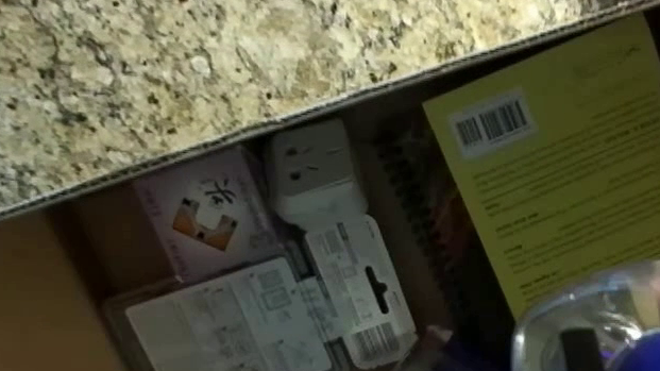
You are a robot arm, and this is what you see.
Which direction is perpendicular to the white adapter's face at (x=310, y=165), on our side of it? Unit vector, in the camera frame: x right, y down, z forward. (-0.25, -0.55, -0.80)
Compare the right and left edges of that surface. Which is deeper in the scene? The left edge.
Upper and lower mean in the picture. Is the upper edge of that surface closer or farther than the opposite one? Farther.
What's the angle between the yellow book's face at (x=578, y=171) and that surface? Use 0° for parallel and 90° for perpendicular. 40°.
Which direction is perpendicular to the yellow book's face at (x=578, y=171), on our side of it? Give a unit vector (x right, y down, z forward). (-0.14, 0.10, -0.99)
